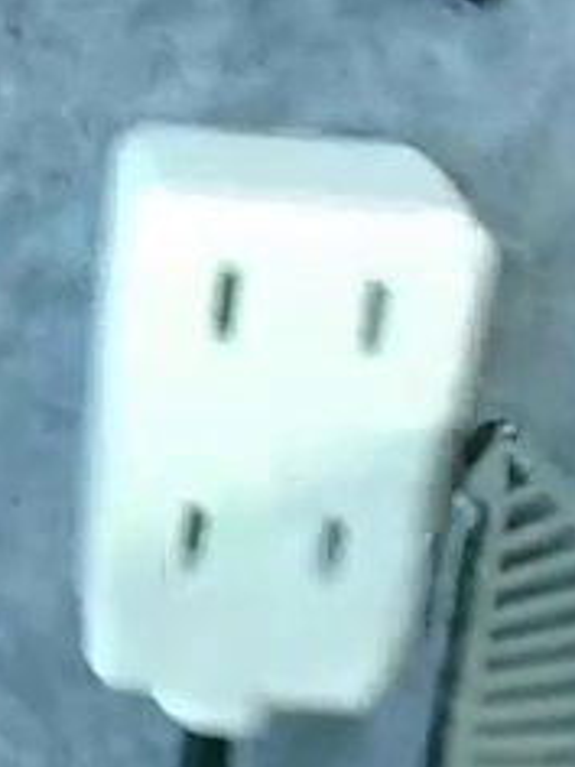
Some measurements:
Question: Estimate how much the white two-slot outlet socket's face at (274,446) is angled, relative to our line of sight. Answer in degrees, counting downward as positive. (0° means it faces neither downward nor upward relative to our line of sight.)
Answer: 30

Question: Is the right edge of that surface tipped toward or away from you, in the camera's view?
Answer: Away

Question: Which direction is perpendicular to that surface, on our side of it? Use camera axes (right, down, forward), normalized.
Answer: [0.15, 0.45, -0.88]

